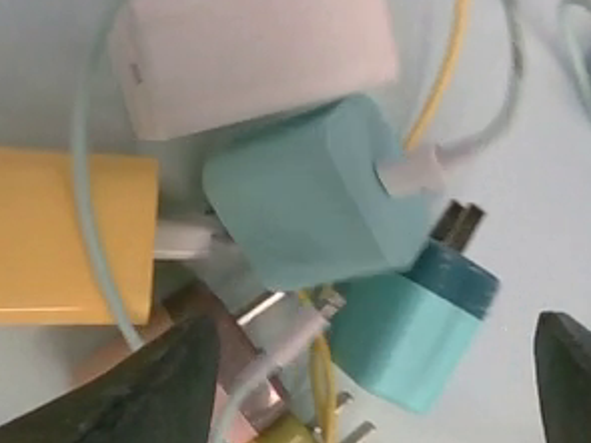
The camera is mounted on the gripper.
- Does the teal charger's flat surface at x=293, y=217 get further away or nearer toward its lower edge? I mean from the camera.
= Further away.
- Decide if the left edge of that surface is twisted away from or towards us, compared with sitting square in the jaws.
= Away from us.
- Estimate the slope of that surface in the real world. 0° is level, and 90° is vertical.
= 45°.
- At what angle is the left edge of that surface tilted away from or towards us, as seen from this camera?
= 24° away from us.
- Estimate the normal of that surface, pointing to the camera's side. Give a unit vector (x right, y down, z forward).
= [-0.36, 0.44, -0.82]
